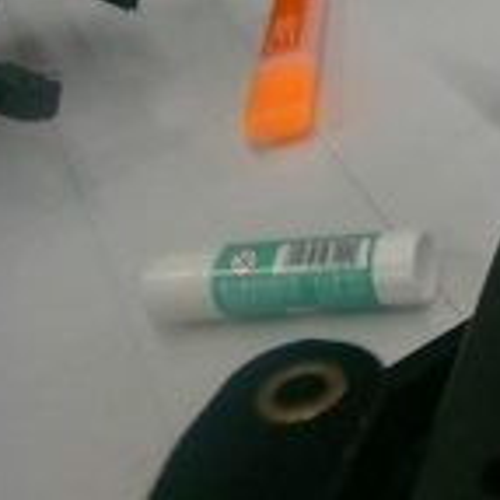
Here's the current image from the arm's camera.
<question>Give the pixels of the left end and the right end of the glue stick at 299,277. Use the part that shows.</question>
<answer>144,289 and 435,266</answer>
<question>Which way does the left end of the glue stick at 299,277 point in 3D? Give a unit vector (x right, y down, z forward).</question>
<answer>[-0.85, 0.04, 0.52]</answer>
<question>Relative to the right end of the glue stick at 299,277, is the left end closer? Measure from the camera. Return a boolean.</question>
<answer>false</answer>
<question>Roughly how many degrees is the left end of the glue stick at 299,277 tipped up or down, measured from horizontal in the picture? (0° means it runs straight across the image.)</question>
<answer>5 deg down</answer>
